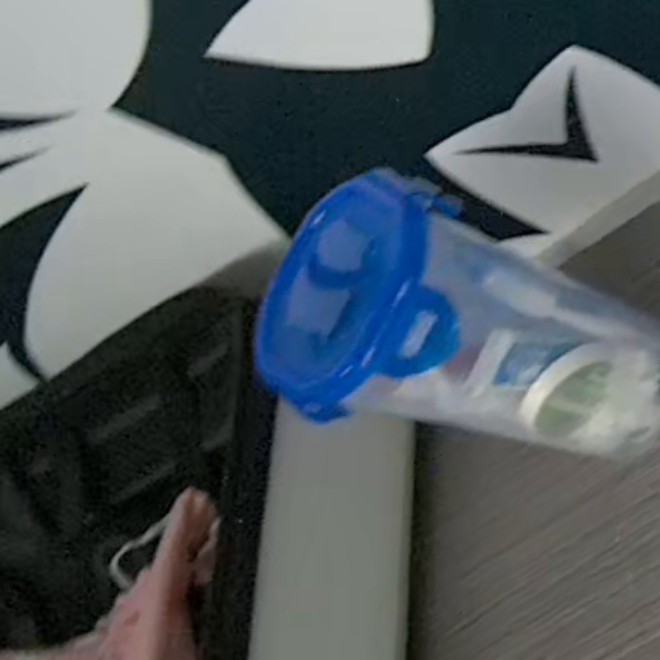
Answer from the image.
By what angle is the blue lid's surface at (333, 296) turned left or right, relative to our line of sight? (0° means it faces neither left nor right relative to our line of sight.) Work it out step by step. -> Normal (right, down, forward): x=-0.85, y=-0.23, z=-0.48
Result: 61° left.
